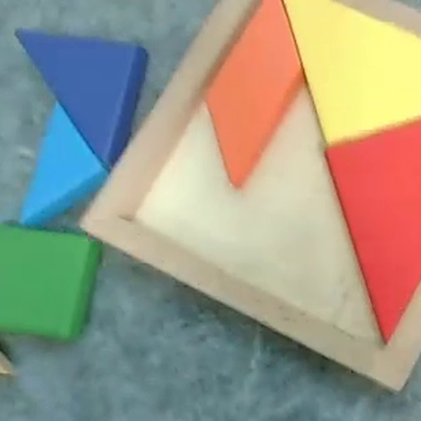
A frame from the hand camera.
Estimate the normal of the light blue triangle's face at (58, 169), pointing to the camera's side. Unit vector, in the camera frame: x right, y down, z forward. [-0.41, -0.34, -0.85]
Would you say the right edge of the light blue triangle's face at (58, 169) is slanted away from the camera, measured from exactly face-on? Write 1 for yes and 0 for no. 0
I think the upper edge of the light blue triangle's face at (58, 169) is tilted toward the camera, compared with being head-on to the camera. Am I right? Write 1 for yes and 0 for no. 0
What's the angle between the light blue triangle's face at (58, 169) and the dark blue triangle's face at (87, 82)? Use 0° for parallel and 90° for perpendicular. 1 deg
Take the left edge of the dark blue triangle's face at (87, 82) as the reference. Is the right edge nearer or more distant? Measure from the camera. Nearer
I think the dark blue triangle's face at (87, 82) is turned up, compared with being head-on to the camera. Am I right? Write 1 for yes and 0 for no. 1
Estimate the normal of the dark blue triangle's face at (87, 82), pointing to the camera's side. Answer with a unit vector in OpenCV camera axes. [-0.39, -0.35, -0.85]
